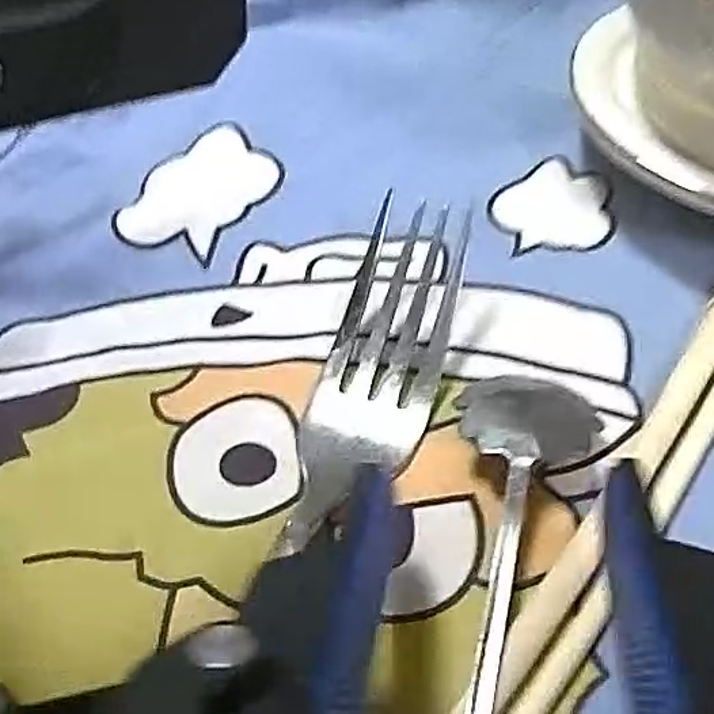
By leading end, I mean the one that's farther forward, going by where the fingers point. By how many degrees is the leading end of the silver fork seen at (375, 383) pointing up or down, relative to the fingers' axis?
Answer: Up by 32 degrees.
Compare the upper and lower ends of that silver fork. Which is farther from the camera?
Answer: Upper.
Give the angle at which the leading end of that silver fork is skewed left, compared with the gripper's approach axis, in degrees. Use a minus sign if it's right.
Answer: -20
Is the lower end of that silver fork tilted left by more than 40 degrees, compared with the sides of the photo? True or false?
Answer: False.
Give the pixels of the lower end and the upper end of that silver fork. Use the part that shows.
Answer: (292, 560) and (461, 207)
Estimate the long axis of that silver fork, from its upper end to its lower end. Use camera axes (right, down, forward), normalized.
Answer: (-0.39, 0.75, -0.53)
